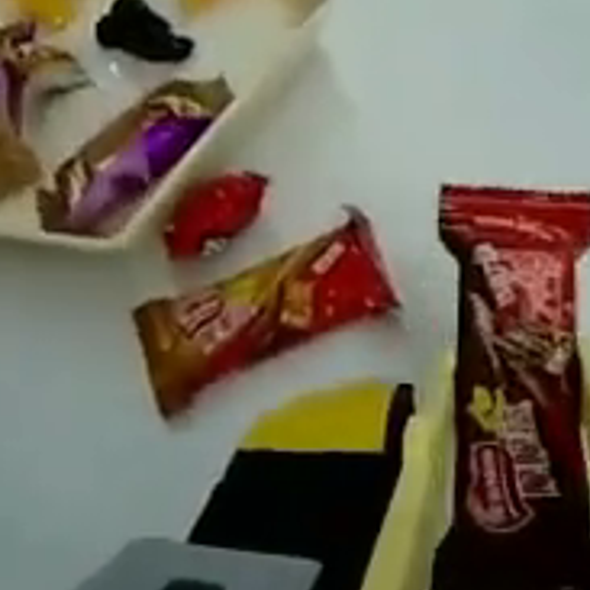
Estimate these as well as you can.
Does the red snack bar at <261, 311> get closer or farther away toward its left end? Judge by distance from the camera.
Farther away.
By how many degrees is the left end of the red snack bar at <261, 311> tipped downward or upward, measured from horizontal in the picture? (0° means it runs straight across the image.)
Downward by 24 degrees.
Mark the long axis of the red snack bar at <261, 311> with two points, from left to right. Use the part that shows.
<137, 363> and <385, 256>
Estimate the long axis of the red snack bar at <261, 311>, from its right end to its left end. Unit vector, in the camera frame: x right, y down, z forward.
[-0.90, 0.41, 0.12]
